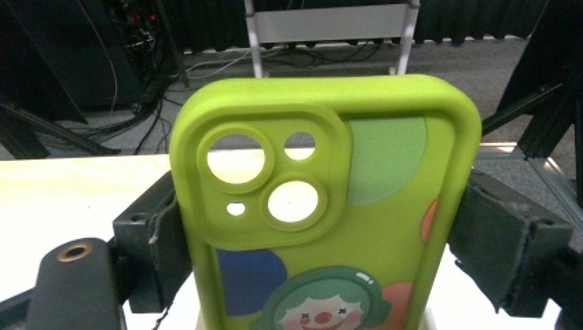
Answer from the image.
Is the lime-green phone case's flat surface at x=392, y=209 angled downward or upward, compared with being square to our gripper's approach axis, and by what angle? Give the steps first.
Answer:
Normal (right, down, forward): x=0.09, y=0.42, z=-0.90
Fingers: x=-0.01, y=-0.31, z=0.95
Result: 7° down
